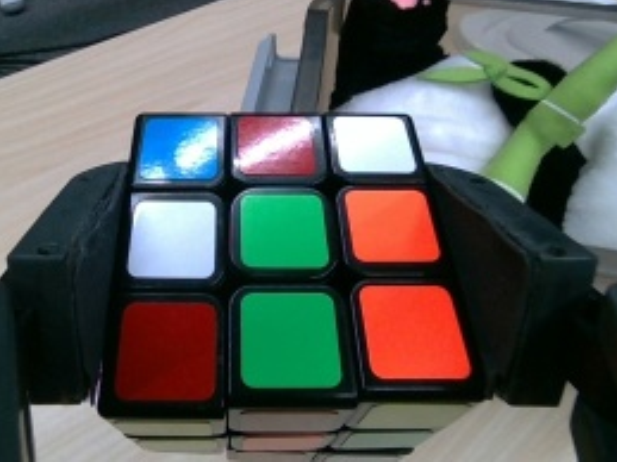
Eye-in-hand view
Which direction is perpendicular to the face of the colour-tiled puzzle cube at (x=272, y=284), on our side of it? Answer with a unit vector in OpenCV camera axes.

[0.12, -0.47, -0.87]

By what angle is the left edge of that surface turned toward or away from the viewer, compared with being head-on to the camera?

toward by 4 deg

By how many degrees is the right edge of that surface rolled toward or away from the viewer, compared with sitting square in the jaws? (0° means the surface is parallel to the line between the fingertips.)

0 deg

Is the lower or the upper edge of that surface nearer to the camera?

lower

